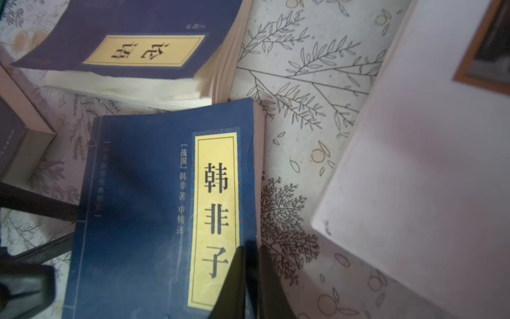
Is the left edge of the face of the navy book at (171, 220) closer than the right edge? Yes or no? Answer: No
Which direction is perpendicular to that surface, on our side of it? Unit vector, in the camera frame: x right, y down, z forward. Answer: (-0.28, -0.13, -0.95)
